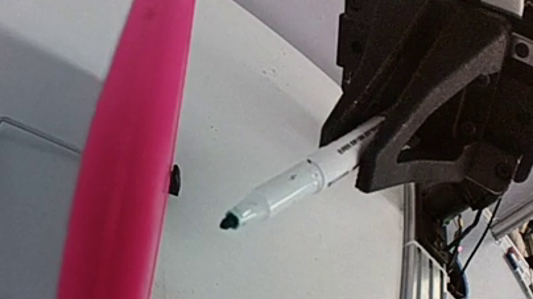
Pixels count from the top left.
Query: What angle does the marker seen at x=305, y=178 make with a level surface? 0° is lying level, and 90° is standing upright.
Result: 14°
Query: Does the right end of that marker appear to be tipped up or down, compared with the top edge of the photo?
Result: Up
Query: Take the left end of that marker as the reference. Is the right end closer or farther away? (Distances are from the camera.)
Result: Farther away
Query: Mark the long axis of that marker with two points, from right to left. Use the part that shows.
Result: x=386, y=125 and x=221, y=228
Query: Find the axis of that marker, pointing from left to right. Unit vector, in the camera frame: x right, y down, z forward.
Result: x=0.67, y=-0.34, z=0.66
